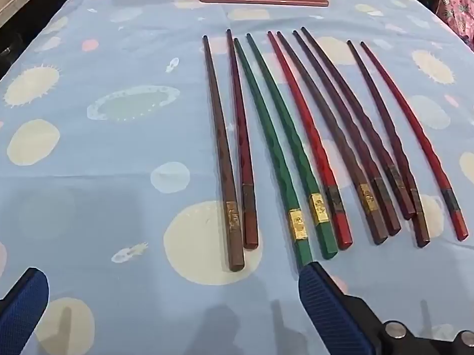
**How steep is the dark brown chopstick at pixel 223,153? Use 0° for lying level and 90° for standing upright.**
0°

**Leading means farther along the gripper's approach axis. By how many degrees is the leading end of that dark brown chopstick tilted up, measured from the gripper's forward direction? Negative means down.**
38

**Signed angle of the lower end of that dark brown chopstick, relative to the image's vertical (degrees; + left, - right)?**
-8

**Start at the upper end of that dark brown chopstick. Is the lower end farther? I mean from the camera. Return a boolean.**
False

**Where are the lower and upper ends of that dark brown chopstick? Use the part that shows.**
237,271 and 204,35

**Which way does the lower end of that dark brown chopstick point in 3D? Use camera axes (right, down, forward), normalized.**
x=0.12, y=0.80, z=-0.59

